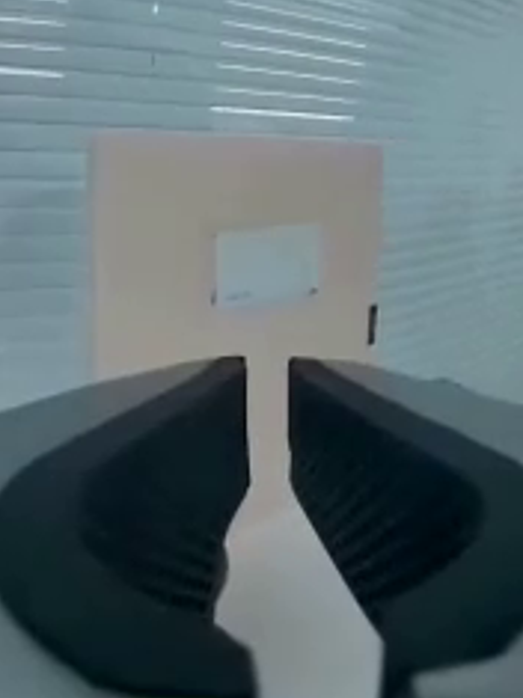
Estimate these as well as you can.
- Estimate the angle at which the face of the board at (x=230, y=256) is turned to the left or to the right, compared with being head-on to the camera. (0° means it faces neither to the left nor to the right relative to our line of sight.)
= To the right by 24 degrees.
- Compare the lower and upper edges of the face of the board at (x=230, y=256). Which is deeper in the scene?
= The lower edge.
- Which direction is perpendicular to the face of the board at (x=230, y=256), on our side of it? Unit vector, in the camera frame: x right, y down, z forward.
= x=0.46, y=0.36, z=-0.81
